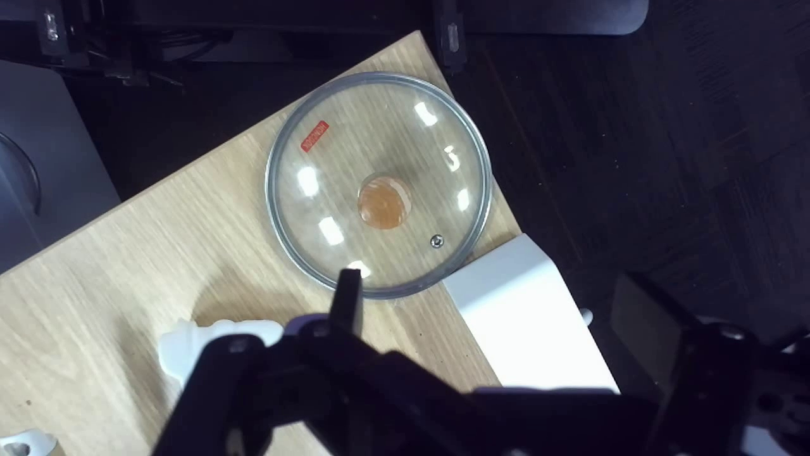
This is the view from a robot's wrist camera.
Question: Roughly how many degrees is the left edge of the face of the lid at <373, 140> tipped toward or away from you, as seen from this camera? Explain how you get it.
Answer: Normal (right, down, forward): (0.12, 0.24, -0.96)
Result: Toward by 3°.

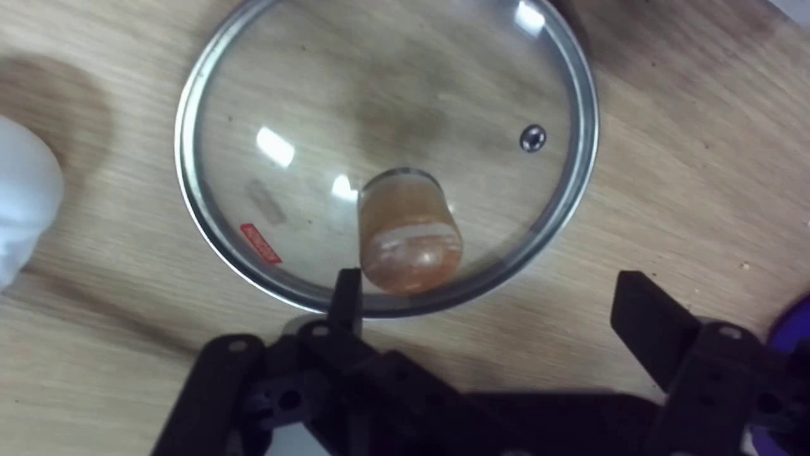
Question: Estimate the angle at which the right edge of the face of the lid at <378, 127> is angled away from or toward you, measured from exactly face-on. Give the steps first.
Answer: Normal (right, down, forward): (0.13, 0.60, -0.79)
Result: Away by 5°.

